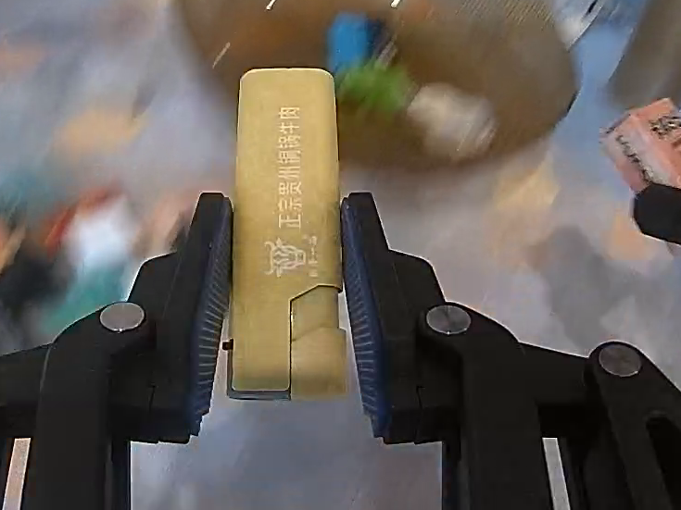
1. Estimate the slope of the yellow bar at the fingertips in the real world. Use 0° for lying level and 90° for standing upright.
7°
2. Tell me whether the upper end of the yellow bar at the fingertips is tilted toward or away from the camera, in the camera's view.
away
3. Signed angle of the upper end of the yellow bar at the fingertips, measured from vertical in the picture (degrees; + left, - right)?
0
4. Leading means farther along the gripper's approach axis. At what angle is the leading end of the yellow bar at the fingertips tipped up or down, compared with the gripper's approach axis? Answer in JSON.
{"direction": "up", "degrees": 28}
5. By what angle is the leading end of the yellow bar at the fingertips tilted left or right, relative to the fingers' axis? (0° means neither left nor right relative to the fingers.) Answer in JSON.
{"direction": "right", "degrees": 1}
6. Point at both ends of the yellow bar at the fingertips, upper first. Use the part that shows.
<288, 67> and <286, 400>
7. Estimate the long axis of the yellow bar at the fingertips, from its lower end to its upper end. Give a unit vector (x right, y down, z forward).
x=-0.05, y=-0.89, z=0.46
